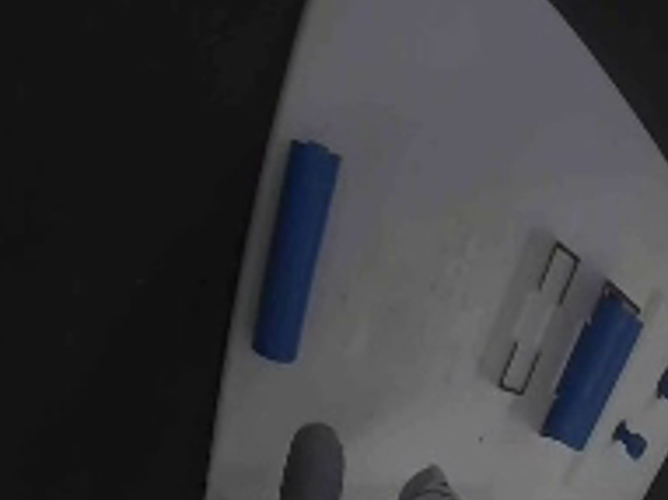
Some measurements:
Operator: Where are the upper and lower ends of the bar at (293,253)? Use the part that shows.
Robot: (318,144) and (272,361)
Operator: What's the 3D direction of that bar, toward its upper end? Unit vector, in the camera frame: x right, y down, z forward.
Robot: [0.27, -0.96, -0.10]
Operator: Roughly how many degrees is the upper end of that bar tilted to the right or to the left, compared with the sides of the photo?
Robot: to the right by 12 degrees
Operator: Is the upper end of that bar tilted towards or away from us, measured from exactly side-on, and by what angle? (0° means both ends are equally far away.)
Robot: towards us by 7 degrees
